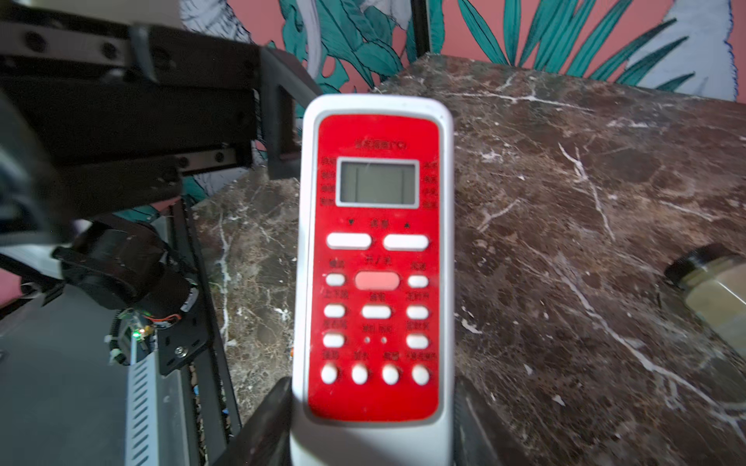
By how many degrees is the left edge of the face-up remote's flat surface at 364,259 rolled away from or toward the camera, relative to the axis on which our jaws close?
1 degree toward
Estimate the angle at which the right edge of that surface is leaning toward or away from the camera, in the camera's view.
1 degree away
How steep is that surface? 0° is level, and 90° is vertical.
38 degrees
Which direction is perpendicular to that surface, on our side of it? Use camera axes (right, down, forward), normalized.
(0.04, -0.12, -0.99)
